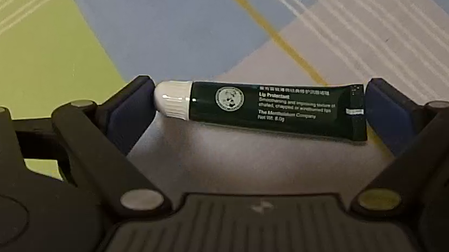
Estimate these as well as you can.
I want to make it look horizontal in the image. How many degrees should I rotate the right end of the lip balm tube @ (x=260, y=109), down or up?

Turn it 6 deg up

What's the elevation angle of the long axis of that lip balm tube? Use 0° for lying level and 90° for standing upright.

5 deg

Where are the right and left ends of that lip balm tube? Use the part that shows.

(x=368, y=118) and (x=153, y=94)

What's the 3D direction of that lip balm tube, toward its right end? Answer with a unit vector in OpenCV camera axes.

[0.99, 0.13, -0.05]

